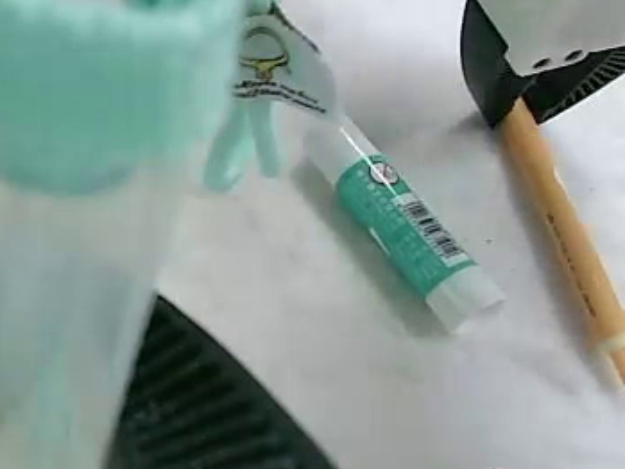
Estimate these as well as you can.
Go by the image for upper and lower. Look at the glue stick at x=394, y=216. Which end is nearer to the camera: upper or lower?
the lower end
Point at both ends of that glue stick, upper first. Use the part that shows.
x=317, y=125 and x=478, y=317
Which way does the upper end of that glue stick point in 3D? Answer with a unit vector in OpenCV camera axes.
(-0.51, -0.73, 0.45)
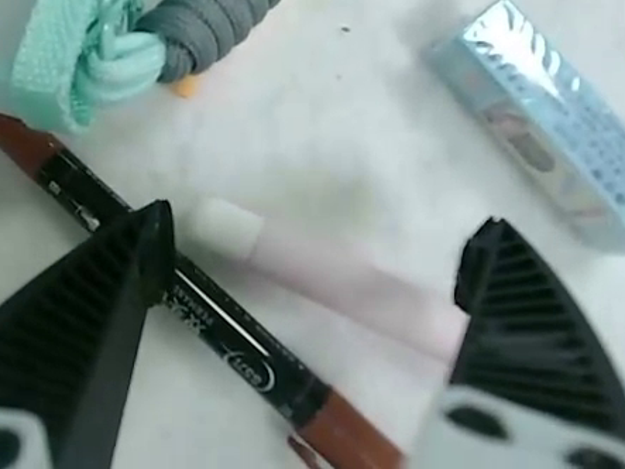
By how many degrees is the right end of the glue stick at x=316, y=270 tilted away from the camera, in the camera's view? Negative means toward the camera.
11
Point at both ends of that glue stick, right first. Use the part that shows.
x=461, y=340 and x=186, y=208
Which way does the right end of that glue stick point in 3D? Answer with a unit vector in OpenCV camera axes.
(0.90, 0.42, 0.15)
